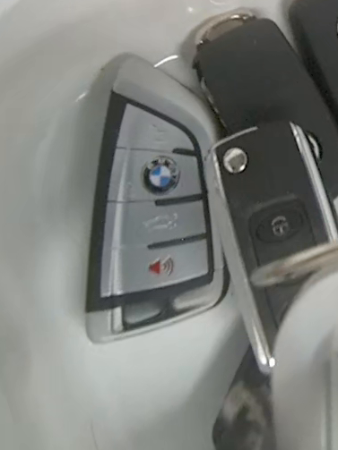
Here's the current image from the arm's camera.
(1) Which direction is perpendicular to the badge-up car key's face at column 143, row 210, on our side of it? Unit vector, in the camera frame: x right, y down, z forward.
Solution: (0.08, -0.08, -0.99)
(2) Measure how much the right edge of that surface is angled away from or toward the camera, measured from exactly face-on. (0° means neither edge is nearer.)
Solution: 2° away.
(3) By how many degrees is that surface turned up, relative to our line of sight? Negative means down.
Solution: 6
